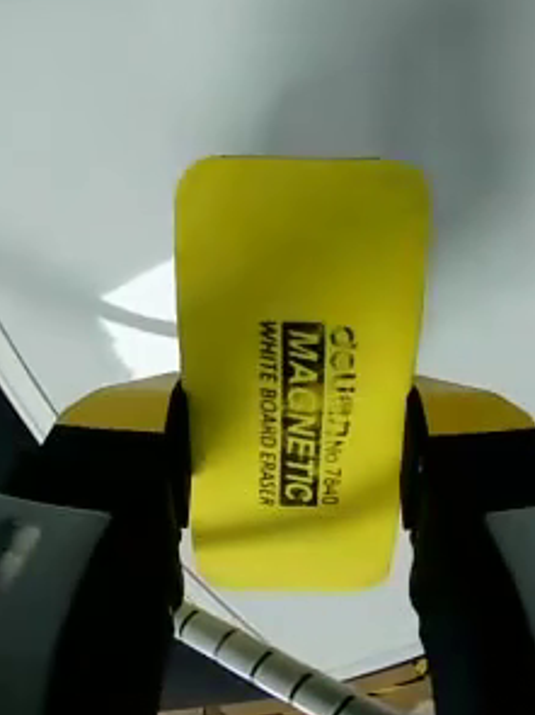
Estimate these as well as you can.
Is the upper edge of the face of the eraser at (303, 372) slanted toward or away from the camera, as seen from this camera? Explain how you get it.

Normal (right, down, forward): x=-0.04, y=0.35, z=-0.94
Result: Toward

